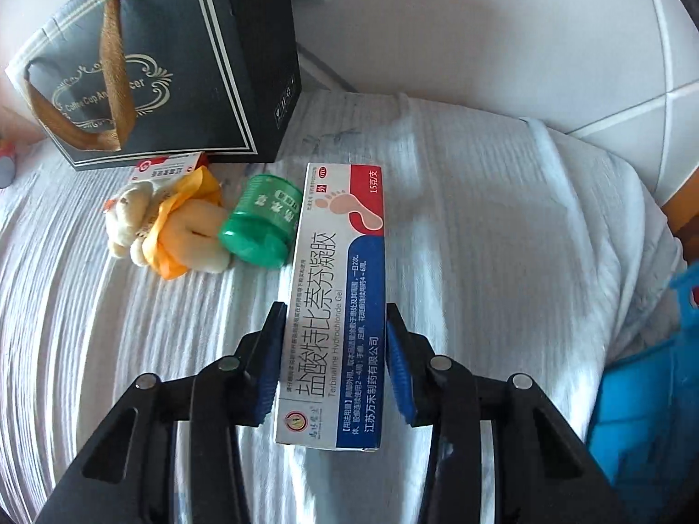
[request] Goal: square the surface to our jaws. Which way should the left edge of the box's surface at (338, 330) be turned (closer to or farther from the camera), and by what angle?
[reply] 0°.
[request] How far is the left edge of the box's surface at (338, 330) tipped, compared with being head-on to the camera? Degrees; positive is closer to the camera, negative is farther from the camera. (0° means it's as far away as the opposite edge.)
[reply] 1
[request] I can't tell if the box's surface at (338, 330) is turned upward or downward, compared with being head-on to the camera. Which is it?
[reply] Upward.
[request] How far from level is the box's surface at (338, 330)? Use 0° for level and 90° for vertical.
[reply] 3°.
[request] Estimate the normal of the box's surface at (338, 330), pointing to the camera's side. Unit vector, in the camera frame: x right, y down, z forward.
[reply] [0.06, -0.42, -0.91]
